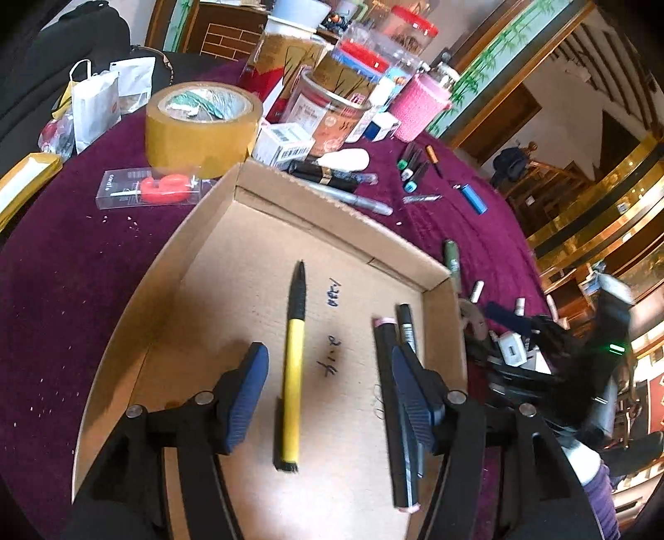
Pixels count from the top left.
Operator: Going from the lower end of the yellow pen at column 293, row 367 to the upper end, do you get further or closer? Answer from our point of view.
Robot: further
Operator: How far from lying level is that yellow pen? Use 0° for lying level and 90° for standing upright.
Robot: 1°
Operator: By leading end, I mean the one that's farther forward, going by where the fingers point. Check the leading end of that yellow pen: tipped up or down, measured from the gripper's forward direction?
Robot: up
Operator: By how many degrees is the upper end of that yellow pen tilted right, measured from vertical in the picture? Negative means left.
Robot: 3
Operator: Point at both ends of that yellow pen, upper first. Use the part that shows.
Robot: column 301, row 261 and column 290, row 471
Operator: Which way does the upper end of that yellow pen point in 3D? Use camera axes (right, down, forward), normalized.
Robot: x=0.00, y=-0.81, z=0.58
